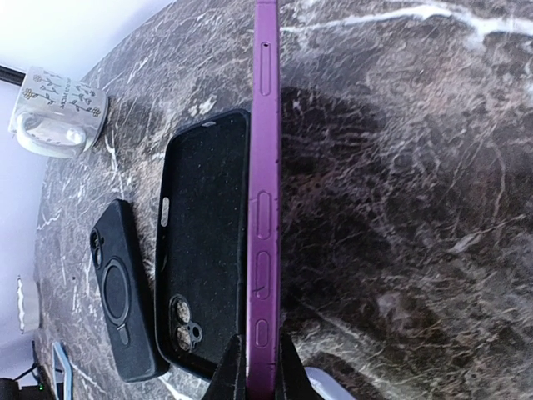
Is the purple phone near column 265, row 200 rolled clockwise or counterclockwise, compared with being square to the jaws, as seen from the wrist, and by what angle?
2° clockwise

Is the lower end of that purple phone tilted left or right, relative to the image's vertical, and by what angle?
1° left

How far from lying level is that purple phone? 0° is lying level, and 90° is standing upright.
2°

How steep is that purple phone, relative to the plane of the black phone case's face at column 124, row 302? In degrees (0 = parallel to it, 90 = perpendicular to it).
2°

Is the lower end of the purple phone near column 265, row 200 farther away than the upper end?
no

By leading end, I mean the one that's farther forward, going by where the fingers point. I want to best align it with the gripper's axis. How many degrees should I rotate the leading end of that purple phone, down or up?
turn it 57° down

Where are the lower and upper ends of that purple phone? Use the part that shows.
column 260, row 399 and column 267, row 0

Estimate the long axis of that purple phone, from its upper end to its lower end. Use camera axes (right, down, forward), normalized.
[-0.02, 0.99, -0.14]

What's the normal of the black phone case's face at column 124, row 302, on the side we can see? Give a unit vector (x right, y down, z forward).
[-0.57, -0.16, -0.80]

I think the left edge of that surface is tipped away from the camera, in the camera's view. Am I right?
yes

